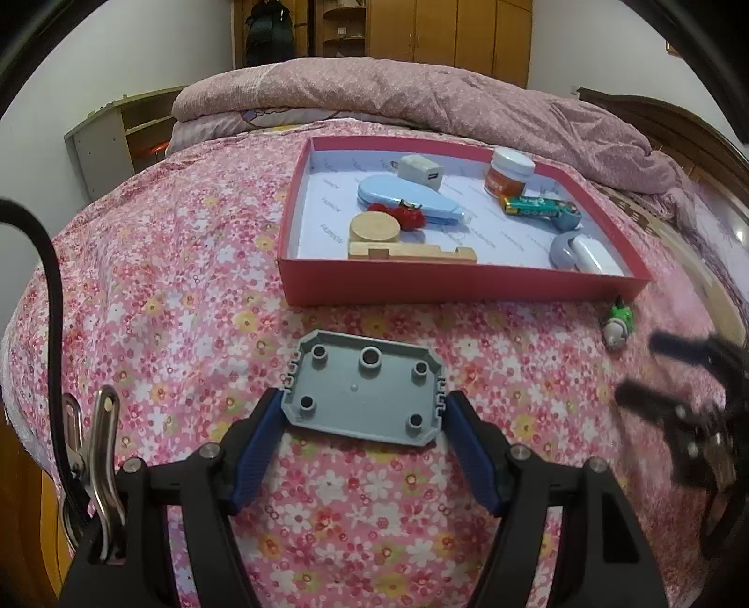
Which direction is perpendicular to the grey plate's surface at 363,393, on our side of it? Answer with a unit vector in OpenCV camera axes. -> [0.05, -0.57, -0.82]
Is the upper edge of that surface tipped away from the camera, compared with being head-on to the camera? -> Yes.
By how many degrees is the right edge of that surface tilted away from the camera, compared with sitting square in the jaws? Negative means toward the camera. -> 0
